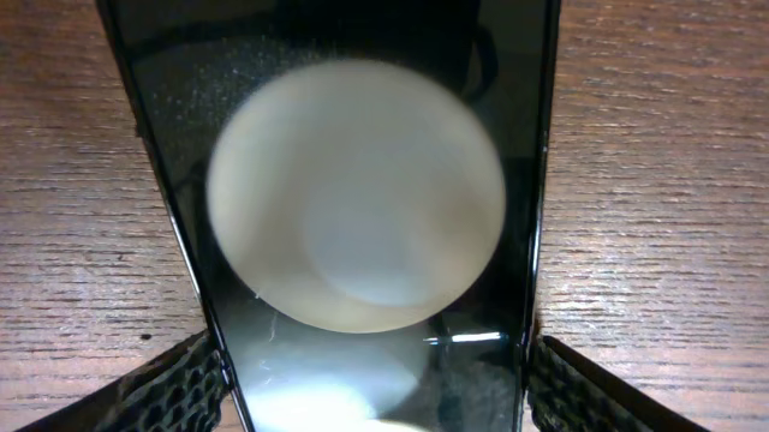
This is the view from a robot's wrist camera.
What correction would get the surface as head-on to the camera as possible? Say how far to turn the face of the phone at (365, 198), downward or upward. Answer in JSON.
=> {"turn": "up", "degrees": 20}
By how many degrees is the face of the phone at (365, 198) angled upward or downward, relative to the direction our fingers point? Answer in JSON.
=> {"direction": "up", "degrees": 4}
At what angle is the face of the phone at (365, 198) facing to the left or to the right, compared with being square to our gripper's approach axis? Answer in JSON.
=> {"direction": "right", "degrees": 1}
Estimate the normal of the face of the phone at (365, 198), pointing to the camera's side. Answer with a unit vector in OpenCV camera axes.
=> (0.01, 0.38, -0.93)
